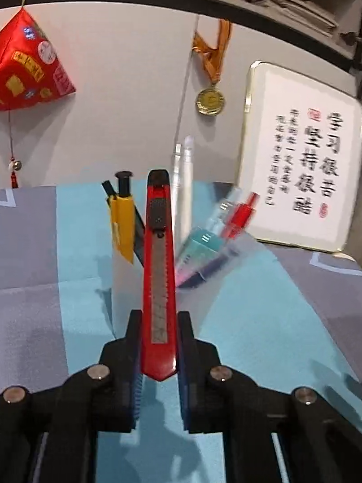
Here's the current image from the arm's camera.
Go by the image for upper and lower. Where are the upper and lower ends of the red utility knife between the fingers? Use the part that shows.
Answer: (159, 169) and (158, 381)
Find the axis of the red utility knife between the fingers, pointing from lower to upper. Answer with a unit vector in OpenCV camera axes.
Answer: x=-0.05, y=-0.77, z=0.64
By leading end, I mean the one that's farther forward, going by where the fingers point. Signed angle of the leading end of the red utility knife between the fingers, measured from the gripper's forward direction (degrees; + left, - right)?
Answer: 0
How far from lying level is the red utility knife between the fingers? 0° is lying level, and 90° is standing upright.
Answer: 11 degrees
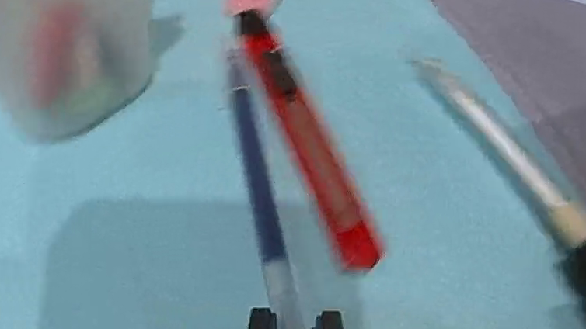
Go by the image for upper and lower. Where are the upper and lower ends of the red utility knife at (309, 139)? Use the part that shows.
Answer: (244, 11) and (371, 268)
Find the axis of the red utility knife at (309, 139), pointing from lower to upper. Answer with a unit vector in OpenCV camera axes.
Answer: x=-0.35, y=-0.78, z=0.52
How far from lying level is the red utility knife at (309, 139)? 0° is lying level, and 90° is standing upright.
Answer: 1 degree
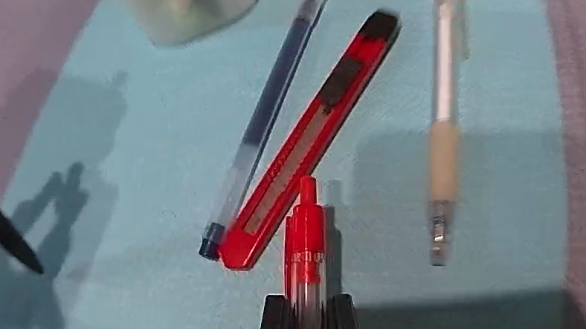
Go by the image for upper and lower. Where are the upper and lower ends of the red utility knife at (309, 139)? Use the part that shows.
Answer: (392, 12) and (227, 268)
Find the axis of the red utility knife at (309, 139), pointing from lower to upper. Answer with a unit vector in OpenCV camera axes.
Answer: x=0.52, y=-0.81, z=0.26
